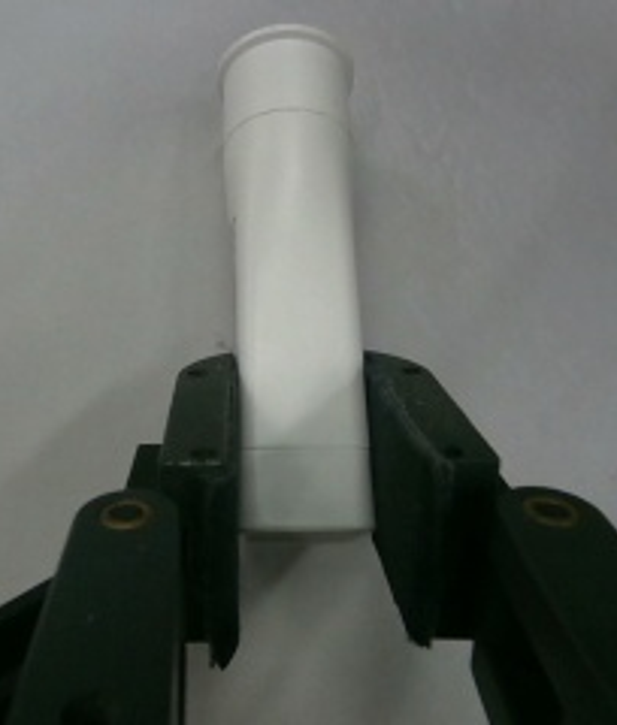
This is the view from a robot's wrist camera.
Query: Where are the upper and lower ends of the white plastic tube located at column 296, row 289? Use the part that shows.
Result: column 282, row 25 and column 309, row 534
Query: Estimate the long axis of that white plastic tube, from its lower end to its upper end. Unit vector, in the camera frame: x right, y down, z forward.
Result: [-0.05, -0.95, 0.31]
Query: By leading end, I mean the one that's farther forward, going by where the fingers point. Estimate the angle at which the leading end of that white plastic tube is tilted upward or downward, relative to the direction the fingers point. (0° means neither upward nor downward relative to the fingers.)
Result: upward by 54 degrees
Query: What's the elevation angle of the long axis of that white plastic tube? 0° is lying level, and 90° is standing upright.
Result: 4 degrees
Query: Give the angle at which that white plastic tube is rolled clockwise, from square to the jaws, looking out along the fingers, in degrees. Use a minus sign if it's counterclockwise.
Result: -2
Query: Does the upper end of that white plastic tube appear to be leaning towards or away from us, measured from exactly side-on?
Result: away from us
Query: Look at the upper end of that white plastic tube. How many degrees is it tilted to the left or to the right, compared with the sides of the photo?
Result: to the left by 3 degrees
